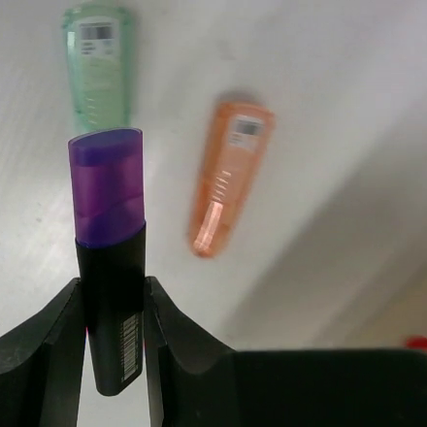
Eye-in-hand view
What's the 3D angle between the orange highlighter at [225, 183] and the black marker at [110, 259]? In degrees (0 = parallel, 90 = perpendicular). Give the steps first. Ends: upper [252, 104]; lower [199, 256]
Axis, lower to upper (right, down, forward): x=0.30, y=-0.88, z=-0.37
Other ends: upper [104, 129]; lower [117, 395]
Other axis, lower to upper: x=0.08, y=-0.90, z=-0.42
Result: 13°
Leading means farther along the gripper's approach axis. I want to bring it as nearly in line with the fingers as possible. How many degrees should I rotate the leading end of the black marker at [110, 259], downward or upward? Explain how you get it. Ends: upper [104, 129]; lower [117, 395]
Axis, lower to upper (right, down, forward): x=0.08, y=-0.90, z=-0.42
Fingers: x=-0.15, y=-0.73, z=0.67
Result: turn it 69° downward
